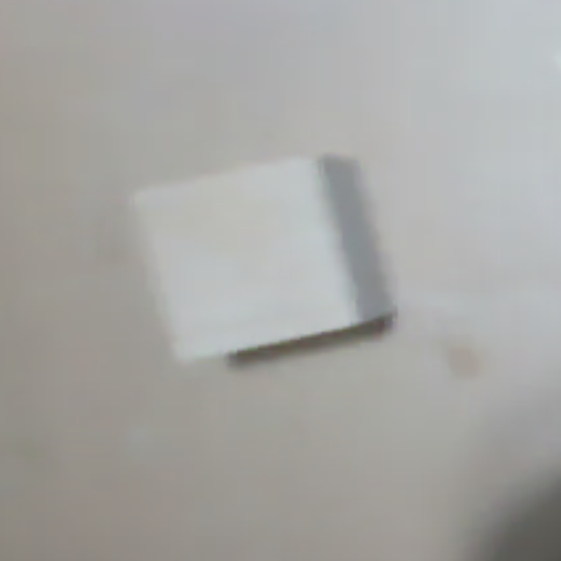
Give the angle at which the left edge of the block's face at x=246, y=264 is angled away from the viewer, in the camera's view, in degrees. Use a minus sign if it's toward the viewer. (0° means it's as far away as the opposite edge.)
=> 19
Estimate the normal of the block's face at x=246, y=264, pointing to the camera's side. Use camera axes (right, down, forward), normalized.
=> (-0.30, 0.04, -0.95)
